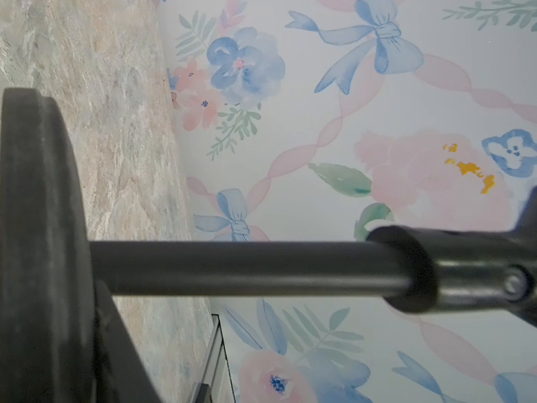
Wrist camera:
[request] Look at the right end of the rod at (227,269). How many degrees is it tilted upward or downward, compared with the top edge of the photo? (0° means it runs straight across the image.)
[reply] Down by 2°.
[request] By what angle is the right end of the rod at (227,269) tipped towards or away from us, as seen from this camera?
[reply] Away by 33°.
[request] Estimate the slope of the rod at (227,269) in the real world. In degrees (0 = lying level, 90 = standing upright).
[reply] 53°.
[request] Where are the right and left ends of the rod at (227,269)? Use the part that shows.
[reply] (414,274) and (91,265)
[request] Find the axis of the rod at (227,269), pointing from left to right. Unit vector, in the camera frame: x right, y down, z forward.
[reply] (0.81, -0.02, 0.58)
